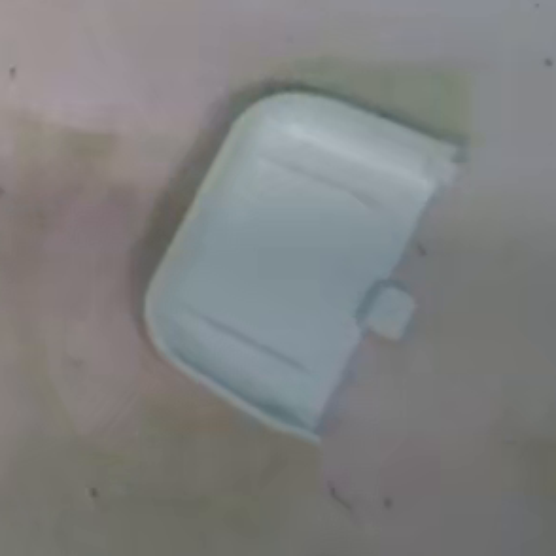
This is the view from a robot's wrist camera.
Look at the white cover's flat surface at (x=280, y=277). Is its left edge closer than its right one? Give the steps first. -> Normal (right, down, forward): (0.21, -0.29, -0.93)
Result: yes
